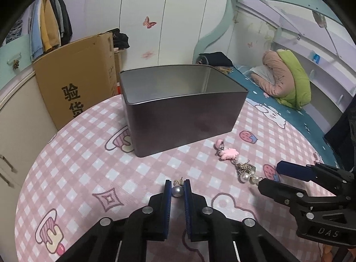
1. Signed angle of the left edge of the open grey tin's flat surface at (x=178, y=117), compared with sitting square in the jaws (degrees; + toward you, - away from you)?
24
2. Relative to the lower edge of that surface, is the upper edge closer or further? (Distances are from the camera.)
Closer.
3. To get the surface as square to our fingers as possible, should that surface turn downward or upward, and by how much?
Turn it 38° upward.
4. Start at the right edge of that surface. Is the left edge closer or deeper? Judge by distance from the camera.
Closer.
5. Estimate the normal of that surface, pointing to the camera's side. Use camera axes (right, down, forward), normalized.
x=0.41, y=0.65, z=-0.64
